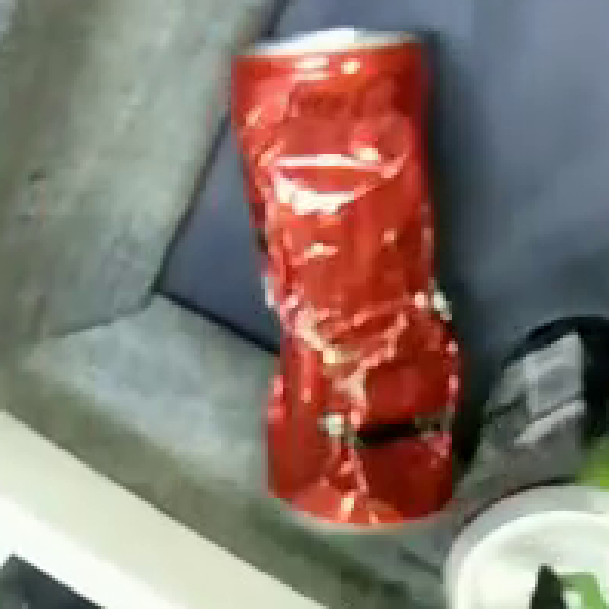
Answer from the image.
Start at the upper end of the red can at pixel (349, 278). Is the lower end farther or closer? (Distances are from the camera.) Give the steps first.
Ends: lower (376, 525); upper (317, 32)
Axis, upper to lower (right, down, forward): (0.12, 0.97, 0.22)
Result: Farther.
